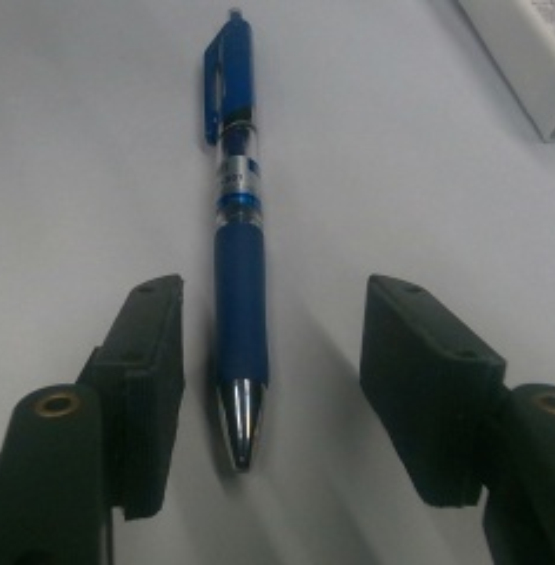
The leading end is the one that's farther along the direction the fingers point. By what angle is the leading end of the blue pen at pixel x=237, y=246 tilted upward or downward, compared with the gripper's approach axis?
39° up.
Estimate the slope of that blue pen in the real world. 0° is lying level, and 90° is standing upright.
0°.
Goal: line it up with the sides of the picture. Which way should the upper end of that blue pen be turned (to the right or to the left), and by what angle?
Turn it 3° right.
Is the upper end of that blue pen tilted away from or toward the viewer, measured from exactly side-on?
Away.
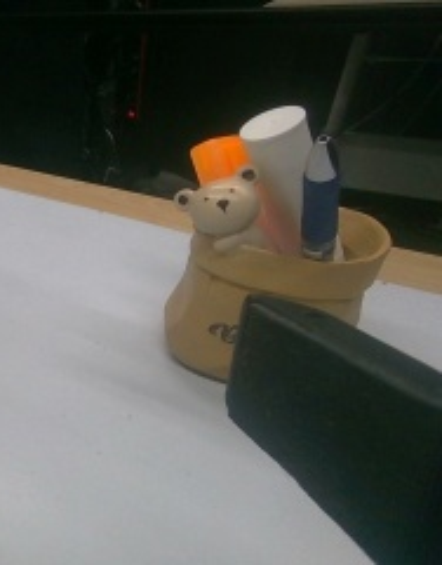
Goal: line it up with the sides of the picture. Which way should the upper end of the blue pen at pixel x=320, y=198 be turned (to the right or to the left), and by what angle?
Turn it 1° left.
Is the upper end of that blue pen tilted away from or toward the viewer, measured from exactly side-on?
Toward.
